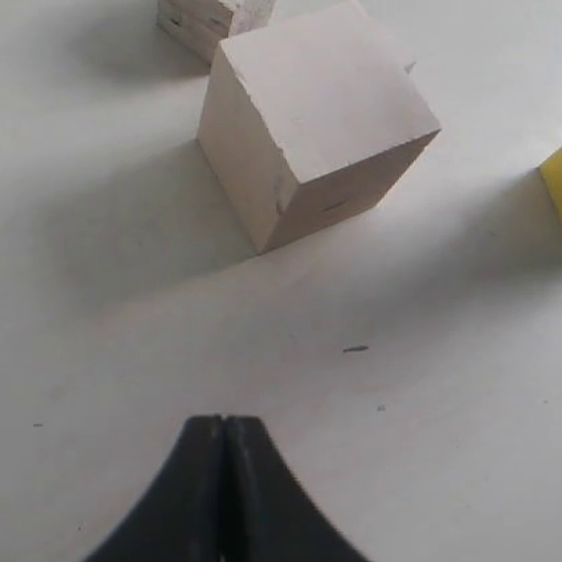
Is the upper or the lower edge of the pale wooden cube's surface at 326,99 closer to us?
Lower

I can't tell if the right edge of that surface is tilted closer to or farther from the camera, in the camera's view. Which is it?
Farther

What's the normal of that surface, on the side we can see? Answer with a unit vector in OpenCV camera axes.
[0.25, -0.36, -0.90]

